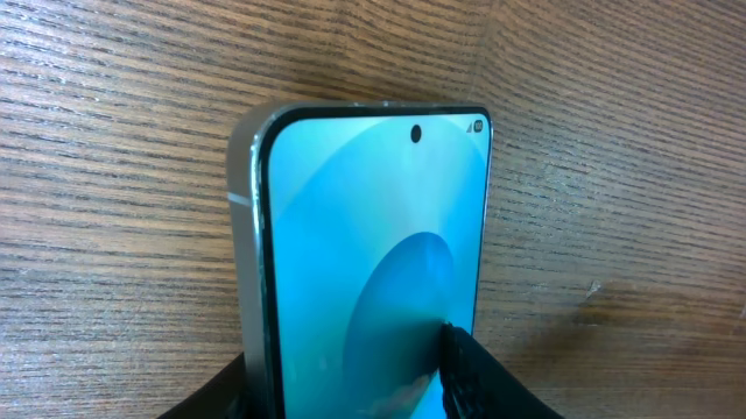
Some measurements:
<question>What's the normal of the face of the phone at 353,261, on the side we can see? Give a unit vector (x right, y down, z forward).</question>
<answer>[0.67, 0.19, -0.72]</answer>
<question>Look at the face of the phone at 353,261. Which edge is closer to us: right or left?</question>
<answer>the left edge</answer>
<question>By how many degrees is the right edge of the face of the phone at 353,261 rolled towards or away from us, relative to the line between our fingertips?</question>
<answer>42 degrees away from us</answer>
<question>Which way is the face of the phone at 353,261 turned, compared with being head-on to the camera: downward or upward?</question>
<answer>downward</answer>
